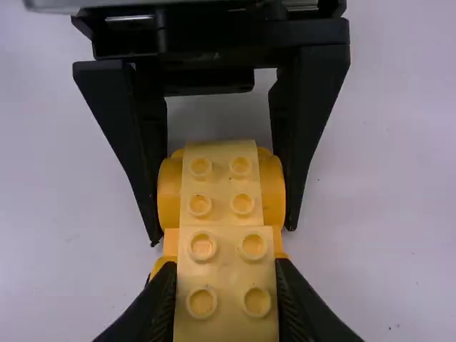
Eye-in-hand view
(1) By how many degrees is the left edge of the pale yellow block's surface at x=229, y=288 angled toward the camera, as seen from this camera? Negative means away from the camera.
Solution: -2
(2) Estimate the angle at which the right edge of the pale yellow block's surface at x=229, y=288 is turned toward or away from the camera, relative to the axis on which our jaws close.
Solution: 1 degree toward the camera
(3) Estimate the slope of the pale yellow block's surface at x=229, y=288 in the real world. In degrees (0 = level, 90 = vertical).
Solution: 4 degrees
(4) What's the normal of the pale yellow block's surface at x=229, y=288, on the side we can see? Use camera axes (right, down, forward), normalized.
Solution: x=-0.04, y=-0.41, z=-0.91
